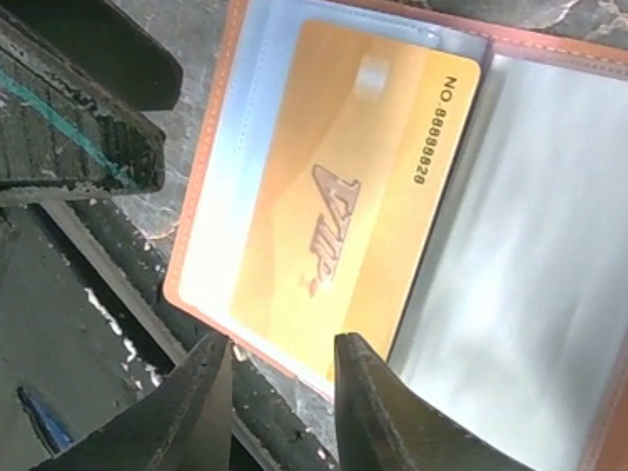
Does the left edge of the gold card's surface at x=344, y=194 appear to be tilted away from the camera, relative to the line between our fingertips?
Yes
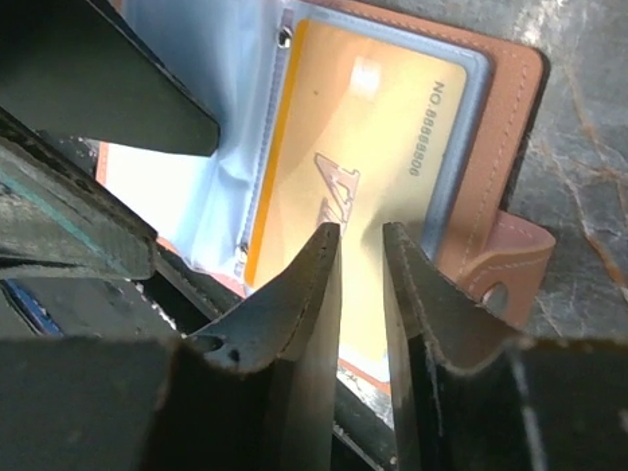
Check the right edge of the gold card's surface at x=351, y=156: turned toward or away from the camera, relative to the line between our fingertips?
Toward
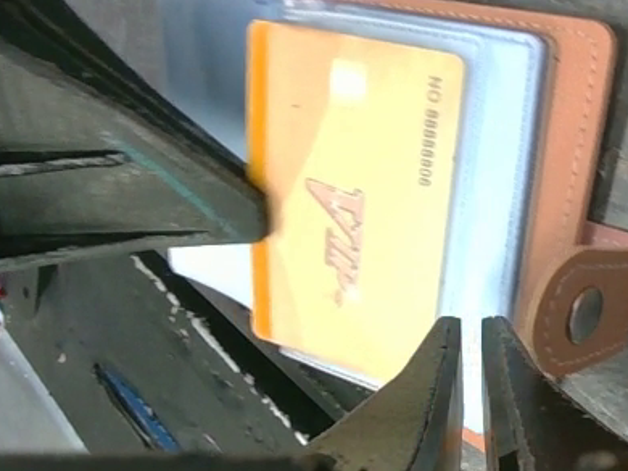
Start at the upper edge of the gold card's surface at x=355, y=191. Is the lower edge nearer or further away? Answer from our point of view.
Further away
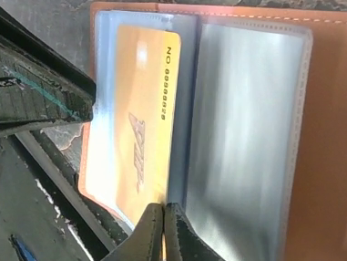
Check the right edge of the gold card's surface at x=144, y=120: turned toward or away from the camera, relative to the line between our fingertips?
Toward
